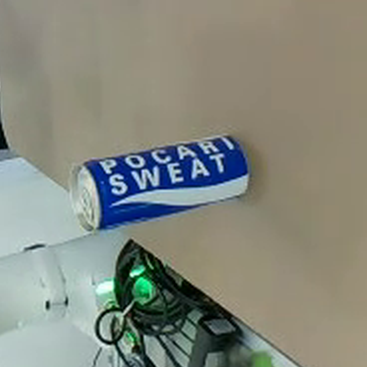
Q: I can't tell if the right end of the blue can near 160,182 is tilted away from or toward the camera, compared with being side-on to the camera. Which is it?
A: Away
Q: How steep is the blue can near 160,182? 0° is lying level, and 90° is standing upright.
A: 87°
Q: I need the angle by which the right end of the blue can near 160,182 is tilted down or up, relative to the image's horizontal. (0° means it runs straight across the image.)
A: Up by 14°
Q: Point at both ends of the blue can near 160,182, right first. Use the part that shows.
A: 247,161 and 73,203
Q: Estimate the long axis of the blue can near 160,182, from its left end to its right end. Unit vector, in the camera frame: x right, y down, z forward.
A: (0.88, -0.21, 0.43)
